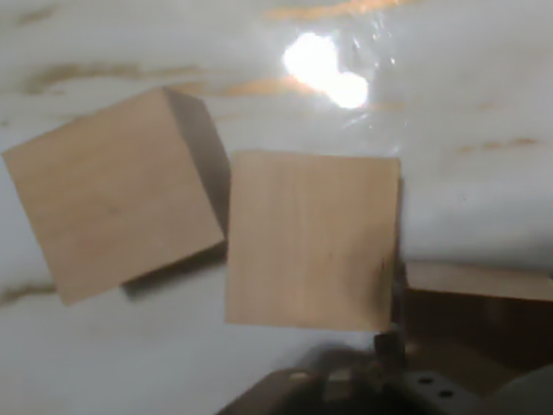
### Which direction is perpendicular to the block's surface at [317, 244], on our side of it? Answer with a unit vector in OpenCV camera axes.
x=-0.13, y=0.07, z=-0.99

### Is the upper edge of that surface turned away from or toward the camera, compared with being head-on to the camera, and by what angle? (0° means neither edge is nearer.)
7 deg toward the camera

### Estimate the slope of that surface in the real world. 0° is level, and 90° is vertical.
1 deg

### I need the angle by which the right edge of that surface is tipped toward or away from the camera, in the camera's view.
4 deg toward the camera

